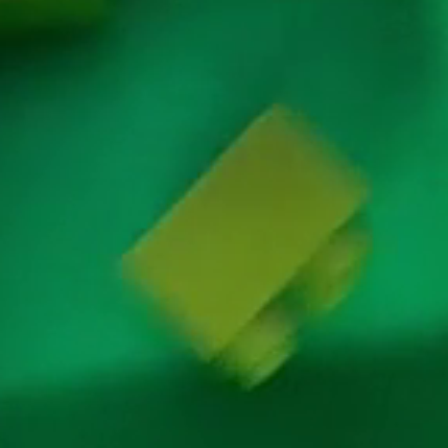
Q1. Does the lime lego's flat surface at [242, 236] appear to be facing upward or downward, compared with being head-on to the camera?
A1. up

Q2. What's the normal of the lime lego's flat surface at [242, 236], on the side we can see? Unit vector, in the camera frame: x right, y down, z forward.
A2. [-0.01, -0.18, -0.98]

